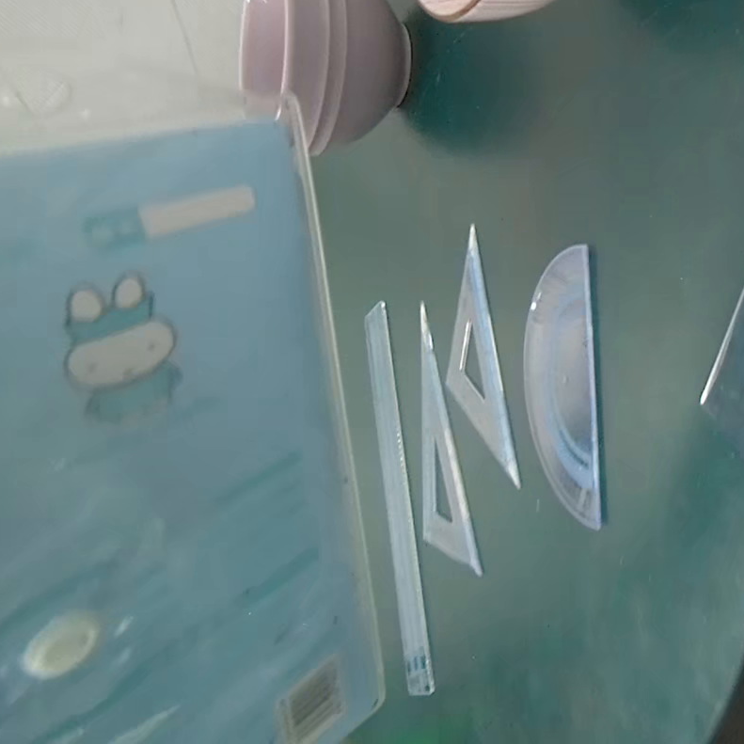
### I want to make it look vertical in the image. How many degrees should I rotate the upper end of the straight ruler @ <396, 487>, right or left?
Turn it 7° right.

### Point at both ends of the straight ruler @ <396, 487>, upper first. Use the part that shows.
<373, 302> and <422, 698>

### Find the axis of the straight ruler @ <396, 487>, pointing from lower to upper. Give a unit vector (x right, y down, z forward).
x=-0.18, y=-0.95, z=0.25

